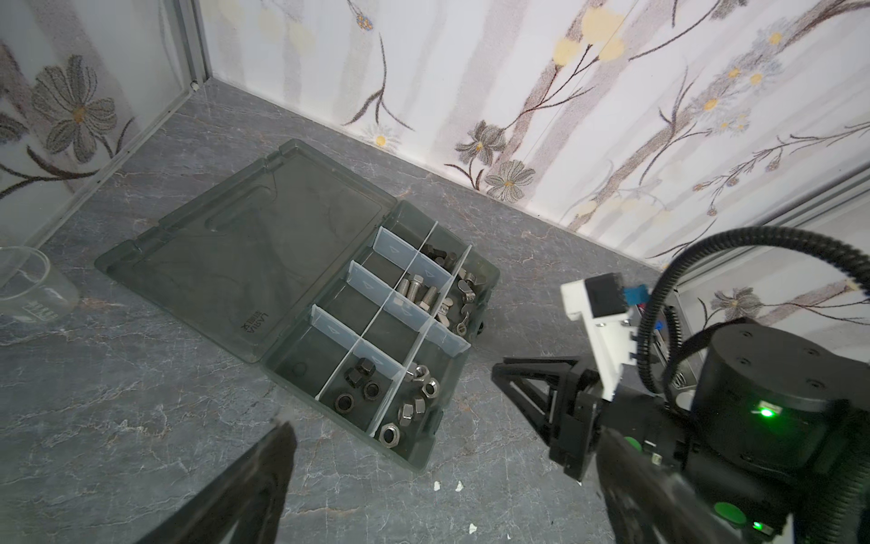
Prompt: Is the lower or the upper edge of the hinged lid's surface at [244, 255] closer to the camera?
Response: the lower edge

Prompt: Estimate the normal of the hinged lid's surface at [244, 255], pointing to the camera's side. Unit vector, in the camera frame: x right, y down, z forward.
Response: (0.37, -0.48, -0.79)

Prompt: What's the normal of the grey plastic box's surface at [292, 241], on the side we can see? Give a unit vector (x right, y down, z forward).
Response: (0.37, -0.48, -0.80)

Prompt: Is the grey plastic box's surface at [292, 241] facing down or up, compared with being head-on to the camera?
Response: up

